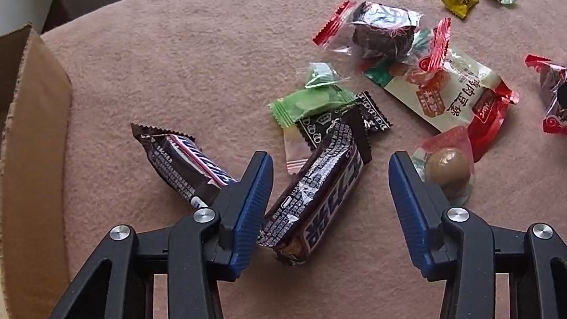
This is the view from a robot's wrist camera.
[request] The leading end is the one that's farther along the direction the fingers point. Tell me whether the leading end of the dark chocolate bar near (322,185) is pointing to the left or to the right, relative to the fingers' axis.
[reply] right
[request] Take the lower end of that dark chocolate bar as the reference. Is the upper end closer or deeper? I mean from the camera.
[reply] deeper
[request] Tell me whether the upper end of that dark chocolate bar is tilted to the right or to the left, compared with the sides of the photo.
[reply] right
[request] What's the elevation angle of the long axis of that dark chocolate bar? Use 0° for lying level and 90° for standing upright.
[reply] 4°
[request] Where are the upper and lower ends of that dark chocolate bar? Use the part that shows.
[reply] (366,111) and (277,256)
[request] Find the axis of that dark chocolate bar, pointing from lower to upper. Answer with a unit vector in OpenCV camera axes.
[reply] (0.55, -0.77, 0.33)
